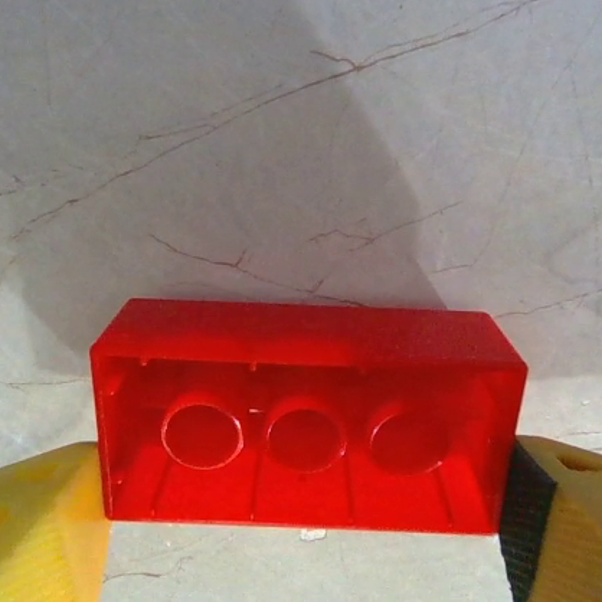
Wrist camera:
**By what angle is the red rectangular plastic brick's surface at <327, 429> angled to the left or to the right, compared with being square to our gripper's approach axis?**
to the left by 2 degrees

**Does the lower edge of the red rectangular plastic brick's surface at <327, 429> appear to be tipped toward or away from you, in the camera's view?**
away from me

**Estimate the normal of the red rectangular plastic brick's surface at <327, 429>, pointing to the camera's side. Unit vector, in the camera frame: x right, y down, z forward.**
[-0.03, 0.24, -0.97]

